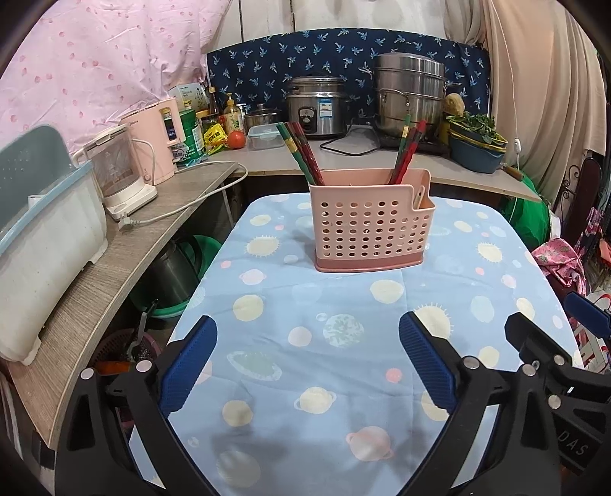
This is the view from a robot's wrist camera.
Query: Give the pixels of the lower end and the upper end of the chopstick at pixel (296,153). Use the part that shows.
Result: (313,185) and (278,122)
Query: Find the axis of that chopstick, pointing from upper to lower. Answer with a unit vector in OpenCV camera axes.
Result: [0.38, 0.51, 0.77]
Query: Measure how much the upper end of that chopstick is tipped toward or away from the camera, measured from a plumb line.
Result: 15° toward
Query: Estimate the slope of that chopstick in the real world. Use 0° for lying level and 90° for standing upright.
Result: 66°
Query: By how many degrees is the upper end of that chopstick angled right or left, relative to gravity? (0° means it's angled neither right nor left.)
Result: 20° left
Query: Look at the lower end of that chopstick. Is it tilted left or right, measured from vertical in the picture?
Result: Right
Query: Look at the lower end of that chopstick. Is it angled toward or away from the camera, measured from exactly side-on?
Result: Away
